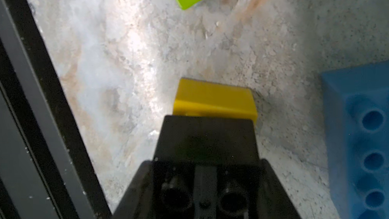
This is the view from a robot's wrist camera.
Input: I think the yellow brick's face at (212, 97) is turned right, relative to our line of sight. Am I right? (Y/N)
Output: Y
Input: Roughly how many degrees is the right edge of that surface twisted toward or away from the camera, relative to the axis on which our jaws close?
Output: away from the camera by 7°
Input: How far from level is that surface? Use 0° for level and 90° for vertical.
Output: 87°
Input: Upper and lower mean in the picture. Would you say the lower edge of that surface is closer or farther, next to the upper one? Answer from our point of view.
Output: closer
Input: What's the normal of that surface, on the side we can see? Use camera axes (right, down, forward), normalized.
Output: (0.11, -0.80, -0.59)
